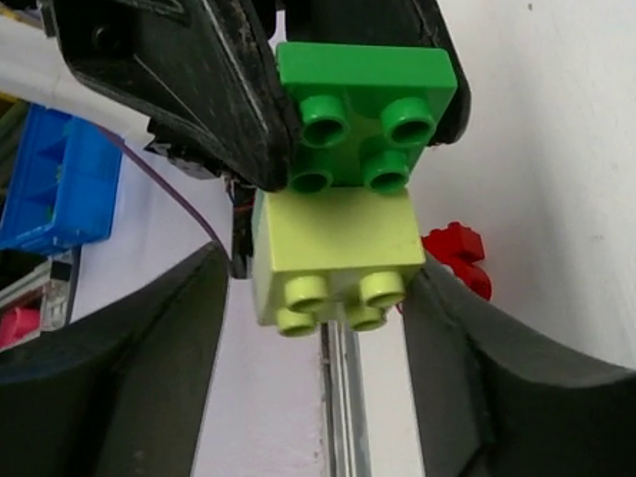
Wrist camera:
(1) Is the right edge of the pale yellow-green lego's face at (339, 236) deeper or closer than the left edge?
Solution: Deeper.
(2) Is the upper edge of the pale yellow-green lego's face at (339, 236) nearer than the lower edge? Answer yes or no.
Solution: No.
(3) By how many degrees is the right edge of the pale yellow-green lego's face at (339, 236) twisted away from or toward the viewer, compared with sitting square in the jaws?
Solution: 11 degrees away from the viewer.
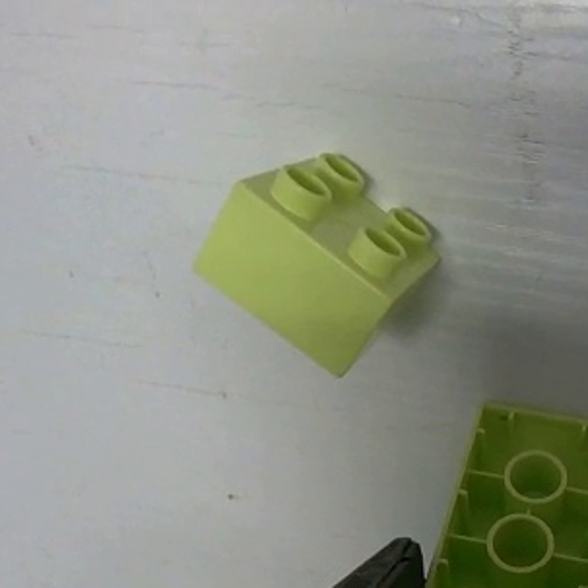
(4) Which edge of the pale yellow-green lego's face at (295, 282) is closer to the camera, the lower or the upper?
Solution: The upper edge.
